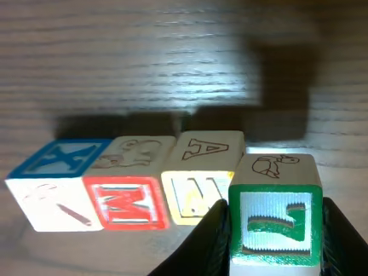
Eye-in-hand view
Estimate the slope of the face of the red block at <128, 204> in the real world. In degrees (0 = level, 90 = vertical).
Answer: 3 degrees
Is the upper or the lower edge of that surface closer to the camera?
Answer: The upper edge
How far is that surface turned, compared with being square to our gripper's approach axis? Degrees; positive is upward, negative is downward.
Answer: -1
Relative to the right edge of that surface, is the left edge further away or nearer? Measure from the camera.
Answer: Further away
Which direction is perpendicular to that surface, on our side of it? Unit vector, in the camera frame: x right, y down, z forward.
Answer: x=-0.24, y=0.48, z=-0.84
